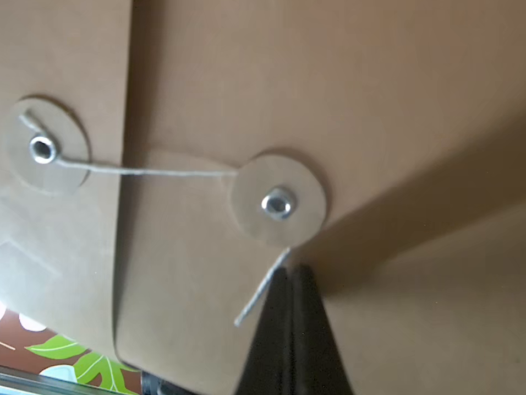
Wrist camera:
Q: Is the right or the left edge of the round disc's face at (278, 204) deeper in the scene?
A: the left edge
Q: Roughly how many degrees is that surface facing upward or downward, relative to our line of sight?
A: 35° downward
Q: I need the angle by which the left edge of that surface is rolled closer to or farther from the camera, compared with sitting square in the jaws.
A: 7° farther from the camera
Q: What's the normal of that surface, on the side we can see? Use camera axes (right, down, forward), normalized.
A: (-0.19, 0.56, -0.81)
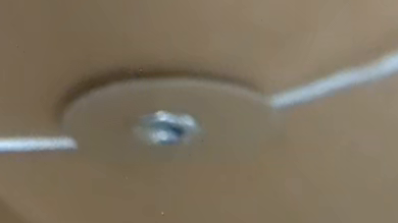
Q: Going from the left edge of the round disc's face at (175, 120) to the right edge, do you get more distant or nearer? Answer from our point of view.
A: more distant
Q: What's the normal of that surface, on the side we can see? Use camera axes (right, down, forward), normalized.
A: (0.18, 0.79, -0.59)
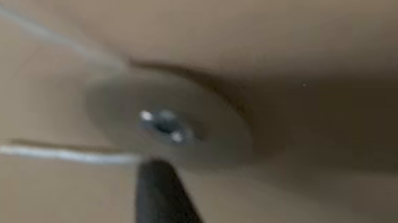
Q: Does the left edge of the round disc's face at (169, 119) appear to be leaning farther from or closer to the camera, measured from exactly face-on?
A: farther from the camera
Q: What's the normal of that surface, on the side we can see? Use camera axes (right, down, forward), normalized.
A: (-0.25, 0.86, -0.45)
